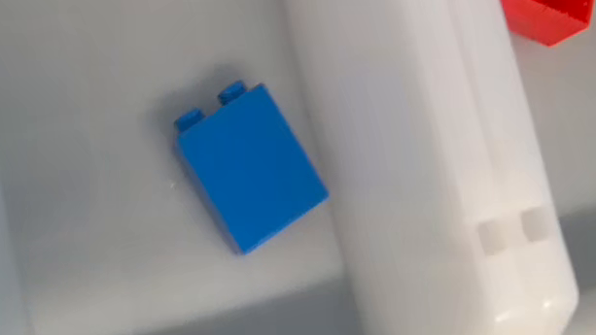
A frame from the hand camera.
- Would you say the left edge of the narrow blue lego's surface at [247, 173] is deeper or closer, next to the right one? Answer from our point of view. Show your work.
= Normal (right, down, forward): x=0.24, y=-0.06, z=-0.97
Result: Closer
